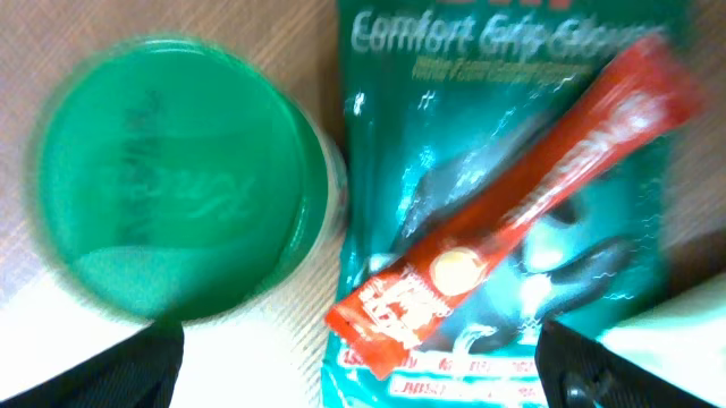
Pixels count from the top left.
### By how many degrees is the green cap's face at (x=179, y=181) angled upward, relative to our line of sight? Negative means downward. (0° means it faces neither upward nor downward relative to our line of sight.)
3

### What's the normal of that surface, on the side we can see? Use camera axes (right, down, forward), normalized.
(-0.03, 0.01, -1.00)

